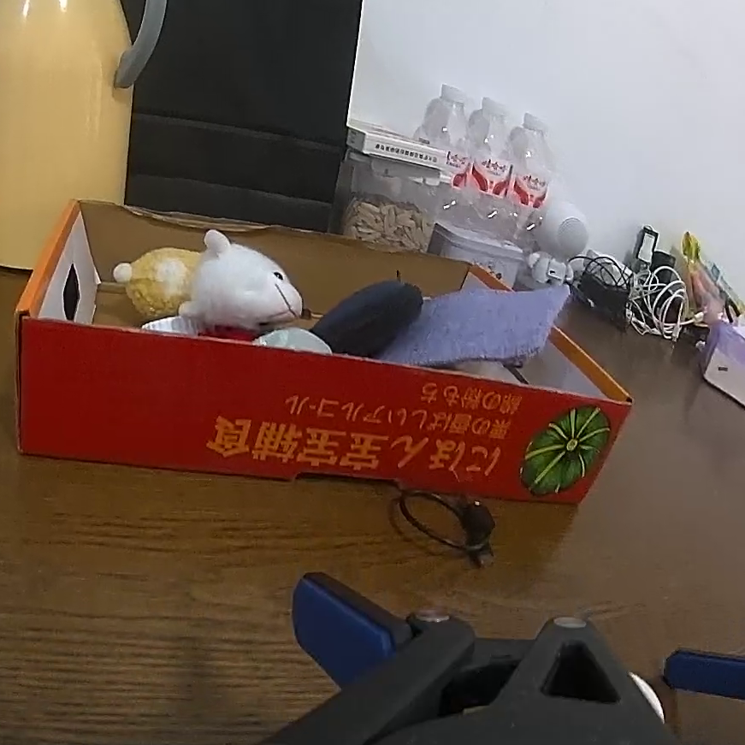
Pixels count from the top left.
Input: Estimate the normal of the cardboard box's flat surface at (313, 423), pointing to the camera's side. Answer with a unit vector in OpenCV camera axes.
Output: [0.28, 0.51, -0.81]
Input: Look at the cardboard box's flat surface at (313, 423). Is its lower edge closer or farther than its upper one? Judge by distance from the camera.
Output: farther
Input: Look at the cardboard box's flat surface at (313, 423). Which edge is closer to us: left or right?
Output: left
